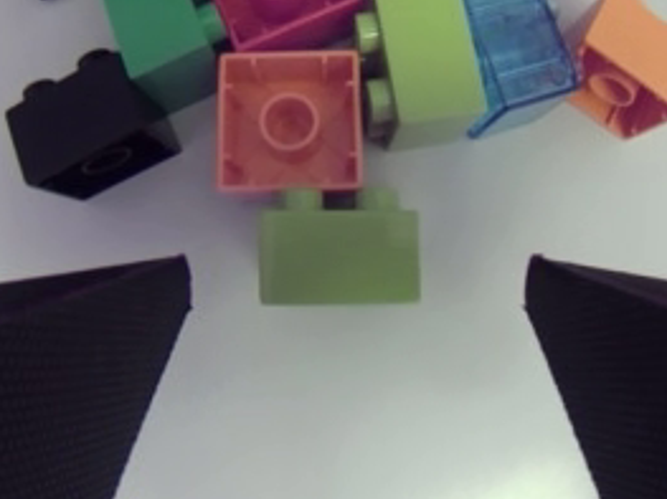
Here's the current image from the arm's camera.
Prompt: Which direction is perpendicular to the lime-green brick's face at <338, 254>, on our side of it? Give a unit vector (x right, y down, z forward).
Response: [0.00, 0.01, -1.00]

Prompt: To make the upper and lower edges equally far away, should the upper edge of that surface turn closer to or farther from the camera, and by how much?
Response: Turn it 1° farther from the camera.

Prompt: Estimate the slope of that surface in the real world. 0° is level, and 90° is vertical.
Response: 1°.

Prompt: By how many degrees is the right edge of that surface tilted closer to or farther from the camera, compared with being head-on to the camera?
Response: 1° farther.

